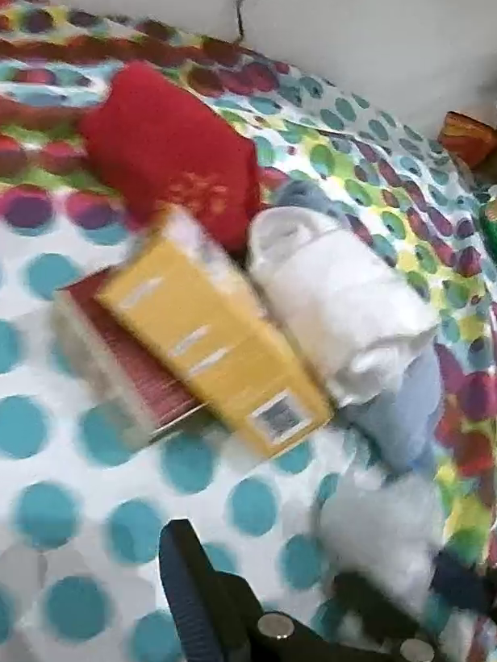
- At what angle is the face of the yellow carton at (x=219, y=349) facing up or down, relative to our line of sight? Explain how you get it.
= Normal (right, down, forward): [0.07, 0.40, -0.91]
Result: 26 degrees down
